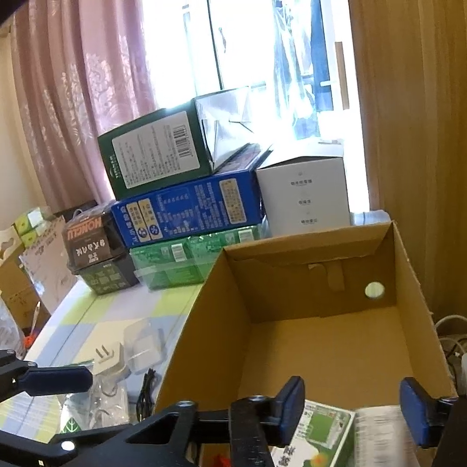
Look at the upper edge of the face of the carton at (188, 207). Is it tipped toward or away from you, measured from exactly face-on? toward
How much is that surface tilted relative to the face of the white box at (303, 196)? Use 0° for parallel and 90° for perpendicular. 3°
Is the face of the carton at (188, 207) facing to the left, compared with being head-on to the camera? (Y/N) Y
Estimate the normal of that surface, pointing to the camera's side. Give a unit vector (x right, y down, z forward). [-0.29, 0.46, -0.84]
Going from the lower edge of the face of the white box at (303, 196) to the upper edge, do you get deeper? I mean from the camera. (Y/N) N
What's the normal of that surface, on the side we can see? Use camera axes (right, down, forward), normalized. [-0.24, 0.46, -0.85]
